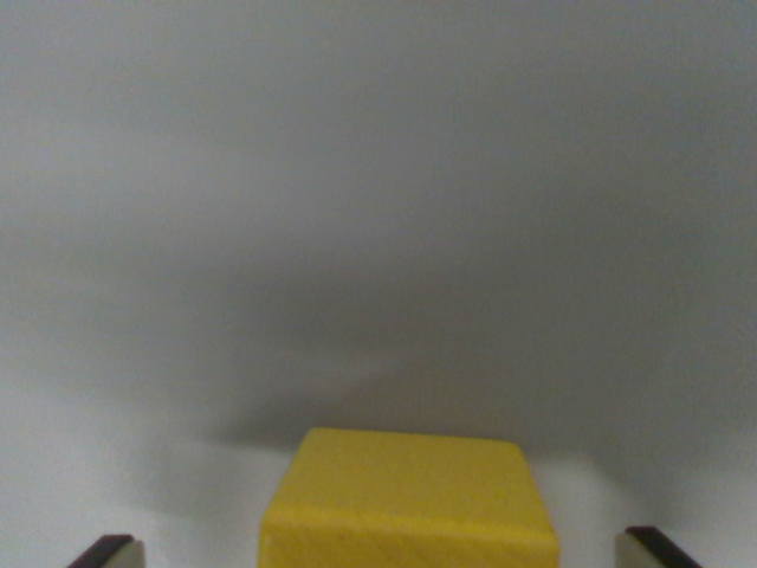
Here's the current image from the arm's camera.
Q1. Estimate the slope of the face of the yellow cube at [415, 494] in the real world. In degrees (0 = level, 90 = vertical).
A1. 87°

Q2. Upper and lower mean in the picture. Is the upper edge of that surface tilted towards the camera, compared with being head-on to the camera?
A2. Nope

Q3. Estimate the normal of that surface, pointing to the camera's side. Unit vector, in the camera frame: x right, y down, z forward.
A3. (0.06, -0.98, -0.18)

